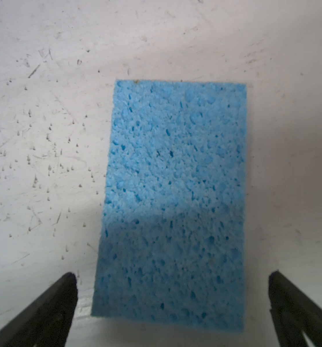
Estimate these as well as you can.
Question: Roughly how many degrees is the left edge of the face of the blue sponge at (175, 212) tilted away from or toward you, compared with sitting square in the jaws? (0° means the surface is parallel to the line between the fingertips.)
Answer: 4° away

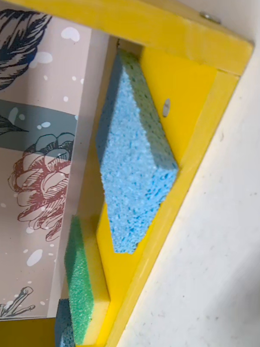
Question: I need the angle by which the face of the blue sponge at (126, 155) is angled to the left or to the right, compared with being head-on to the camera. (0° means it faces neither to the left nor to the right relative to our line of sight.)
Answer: 70° left

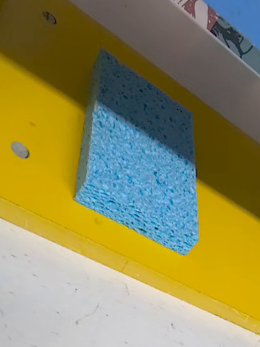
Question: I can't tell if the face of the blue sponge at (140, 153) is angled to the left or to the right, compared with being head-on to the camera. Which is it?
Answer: right

